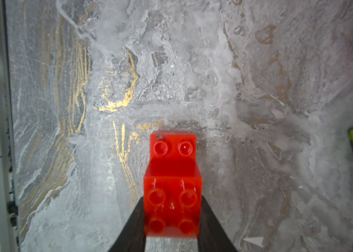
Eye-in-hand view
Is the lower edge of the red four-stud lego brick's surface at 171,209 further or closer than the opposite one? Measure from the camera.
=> Further
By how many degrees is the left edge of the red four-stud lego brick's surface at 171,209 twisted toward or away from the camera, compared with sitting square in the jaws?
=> 0 degrees
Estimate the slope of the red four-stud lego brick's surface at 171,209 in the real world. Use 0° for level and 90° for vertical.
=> 3 degrees
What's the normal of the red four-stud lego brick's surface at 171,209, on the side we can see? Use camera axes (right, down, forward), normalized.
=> x=0.02, y=0.08, z=-1.00
